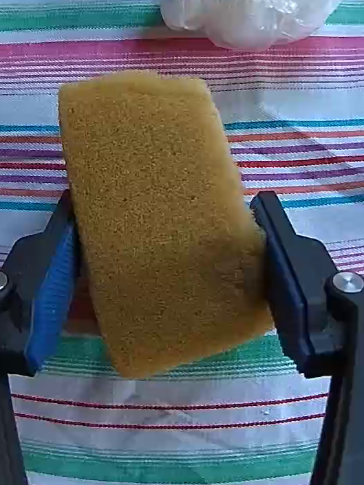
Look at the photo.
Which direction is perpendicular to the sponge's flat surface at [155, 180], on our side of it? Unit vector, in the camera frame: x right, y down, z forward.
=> (0.02, 0.05, -1.00)
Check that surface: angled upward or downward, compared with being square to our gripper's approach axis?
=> up
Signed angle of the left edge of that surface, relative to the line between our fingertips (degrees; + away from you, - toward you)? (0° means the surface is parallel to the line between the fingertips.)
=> 1
